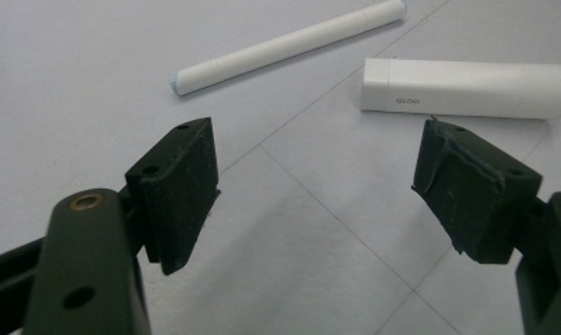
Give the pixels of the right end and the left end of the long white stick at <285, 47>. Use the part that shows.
<405, 9> and <171, 85>

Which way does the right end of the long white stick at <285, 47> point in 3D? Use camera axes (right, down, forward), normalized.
x=0.94, y=-0.35, z=0.06

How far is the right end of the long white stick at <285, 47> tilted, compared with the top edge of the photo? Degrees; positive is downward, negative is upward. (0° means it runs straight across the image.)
-18

